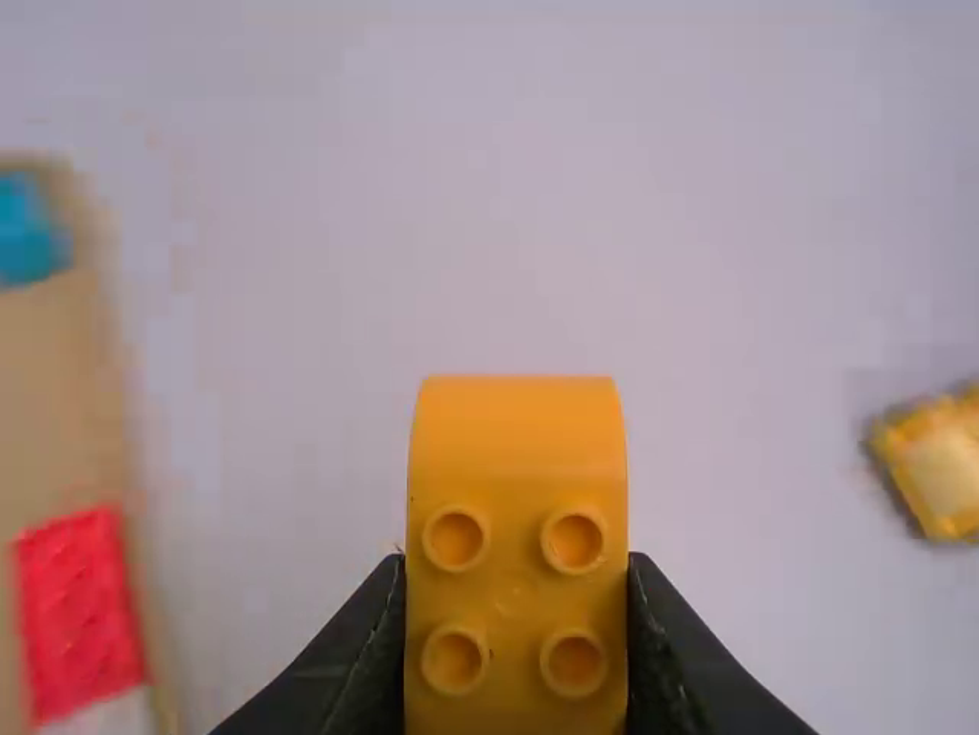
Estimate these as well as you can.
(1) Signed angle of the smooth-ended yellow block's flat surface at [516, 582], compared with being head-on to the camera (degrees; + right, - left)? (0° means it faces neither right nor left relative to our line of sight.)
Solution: 0
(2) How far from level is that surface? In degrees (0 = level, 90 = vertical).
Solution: 15 degrees.
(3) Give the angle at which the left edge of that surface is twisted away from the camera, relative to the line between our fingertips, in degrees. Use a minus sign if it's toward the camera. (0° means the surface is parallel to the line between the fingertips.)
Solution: 1
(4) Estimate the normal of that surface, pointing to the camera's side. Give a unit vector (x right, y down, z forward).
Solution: x=-0.04, y=-0.20, z=-0.98
